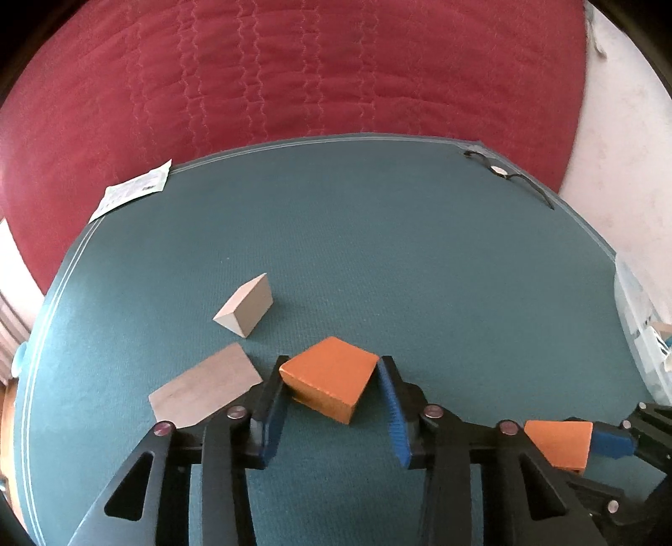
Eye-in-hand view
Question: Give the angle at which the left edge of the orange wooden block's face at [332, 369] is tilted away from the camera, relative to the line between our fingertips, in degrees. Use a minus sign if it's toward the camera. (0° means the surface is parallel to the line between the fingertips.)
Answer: -11

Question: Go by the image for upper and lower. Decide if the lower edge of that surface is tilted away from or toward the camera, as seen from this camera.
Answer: Toward the camera

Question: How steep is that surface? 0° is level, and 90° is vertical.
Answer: 28 degrees

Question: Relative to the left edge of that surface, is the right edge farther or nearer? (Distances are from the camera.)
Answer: Farther

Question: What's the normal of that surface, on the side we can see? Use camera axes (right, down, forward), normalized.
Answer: (0.20, -0.92, -0.33)

